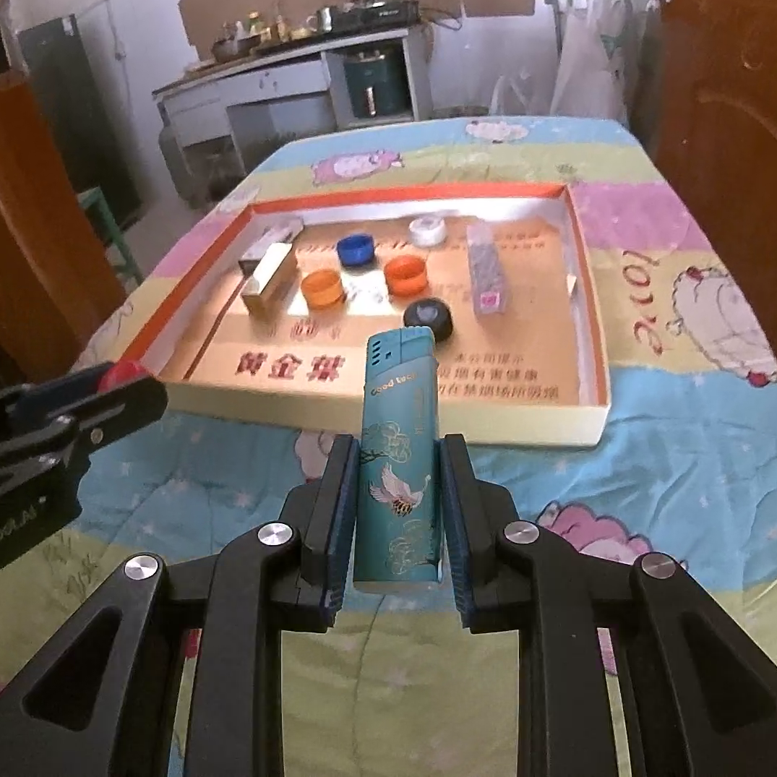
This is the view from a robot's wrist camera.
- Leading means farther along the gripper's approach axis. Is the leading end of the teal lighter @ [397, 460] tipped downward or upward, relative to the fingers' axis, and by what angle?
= Up by 37 degrees
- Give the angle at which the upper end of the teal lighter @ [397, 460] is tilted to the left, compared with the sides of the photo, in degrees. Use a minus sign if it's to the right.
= -1
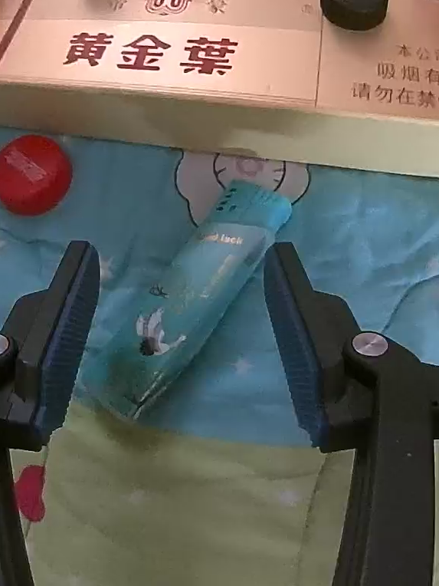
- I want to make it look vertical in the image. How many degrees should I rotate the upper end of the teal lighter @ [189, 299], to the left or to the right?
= Turn it left by 36 degrees
